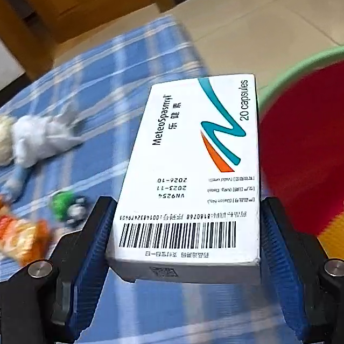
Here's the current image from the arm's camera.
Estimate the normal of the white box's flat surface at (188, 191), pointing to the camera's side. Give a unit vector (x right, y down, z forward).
[-0.22, -0.55, -0.81]
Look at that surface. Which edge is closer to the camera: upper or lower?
The lower edge.
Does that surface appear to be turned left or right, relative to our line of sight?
Left.
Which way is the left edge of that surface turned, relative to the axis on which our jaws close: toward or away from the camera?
Away from the camera.
